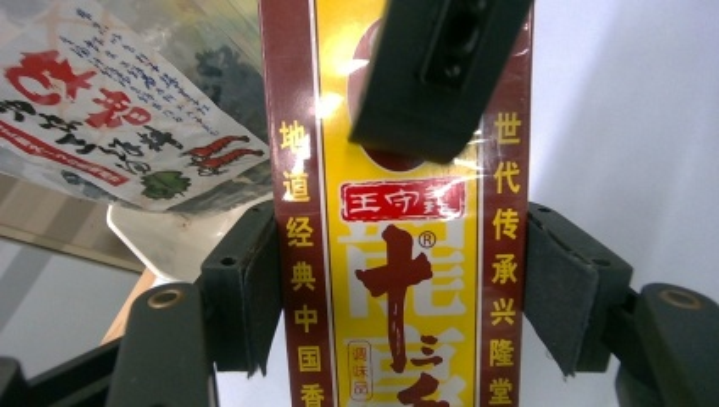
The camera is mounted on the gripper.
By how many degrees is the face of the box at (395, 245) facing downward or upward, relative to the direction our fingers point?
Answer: 8° upward
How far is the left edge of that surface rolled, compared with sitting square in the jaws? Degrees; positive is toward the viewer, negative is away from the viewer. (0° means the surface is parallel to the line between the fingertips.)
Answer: -1
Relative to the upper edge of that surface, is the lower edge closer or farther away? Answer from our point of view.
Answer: Farther away
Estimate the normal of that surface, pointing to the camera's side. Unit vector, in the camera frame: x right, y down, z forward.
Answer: (-0.02, 0.17, -0.99)
